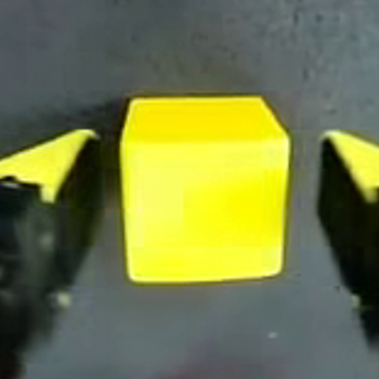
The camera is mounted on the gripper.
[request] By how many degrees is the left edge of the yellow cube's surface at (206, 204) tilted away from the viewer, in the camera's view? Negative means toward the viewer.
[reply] -8
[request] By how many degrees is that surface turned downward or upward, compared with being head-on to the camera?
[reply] 27° down
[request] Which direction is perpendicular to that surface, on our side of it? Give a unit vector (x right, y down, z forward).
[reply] [0.09, 0.42, -0.90]
